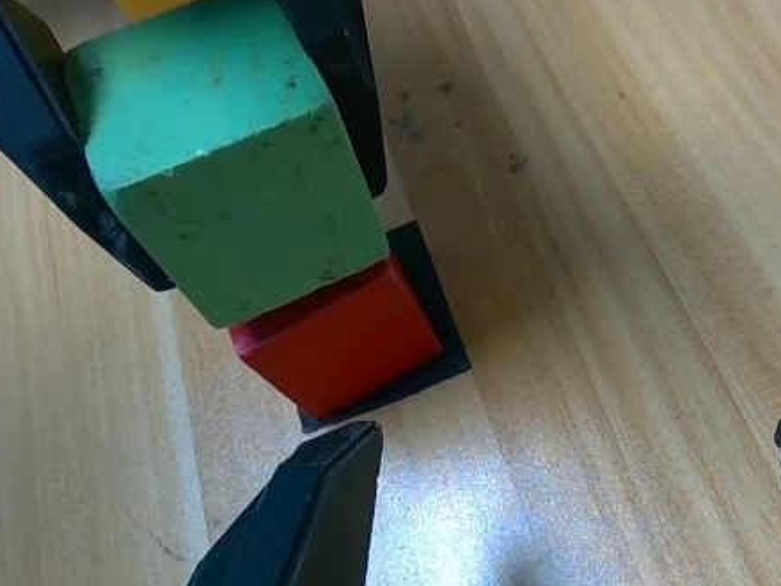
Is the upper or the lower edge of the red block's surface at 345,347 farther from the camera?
Lower
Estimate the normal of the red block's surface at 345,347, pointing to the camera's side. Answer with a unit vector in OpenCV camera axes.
x=0.33, y=0.69, z=-0.65
